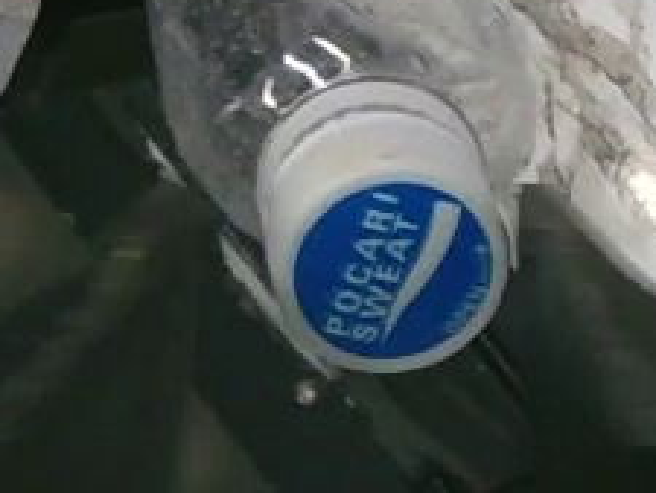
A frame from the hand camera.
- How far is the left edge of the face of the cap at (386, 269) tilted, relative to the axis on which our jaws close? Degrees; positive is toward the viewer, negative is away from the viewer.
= 6
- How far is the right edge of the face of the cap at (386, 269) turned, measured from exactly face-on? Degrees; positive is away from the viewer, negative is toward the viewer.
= 6
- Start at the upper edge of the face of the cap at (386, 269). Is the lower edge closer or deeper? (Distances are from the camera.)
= Deeper
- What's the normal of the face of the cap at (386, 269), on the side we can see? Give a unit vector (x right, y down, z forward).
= x=0.04, y=0.46, z=-0.89
